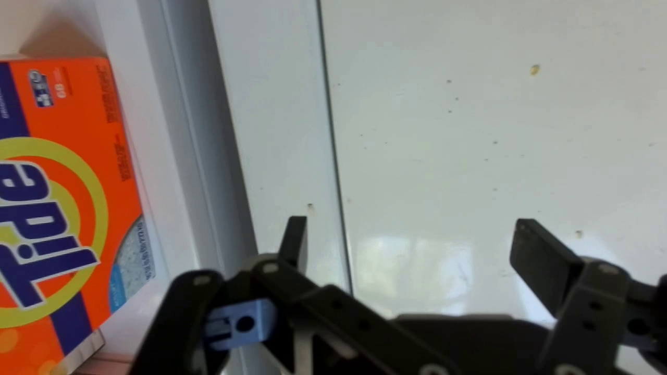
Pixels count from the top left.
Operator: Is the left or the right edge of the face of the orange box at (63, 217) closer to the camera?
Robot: the left edge
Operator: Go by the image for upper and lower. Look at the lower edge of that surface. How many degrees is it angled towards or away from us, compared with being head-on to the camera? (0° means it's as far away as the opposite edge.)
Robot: away from us by 5 deg
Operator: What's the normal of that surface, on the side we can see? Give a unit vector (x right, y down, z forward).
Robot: (0.97, 0.04, -0.22)
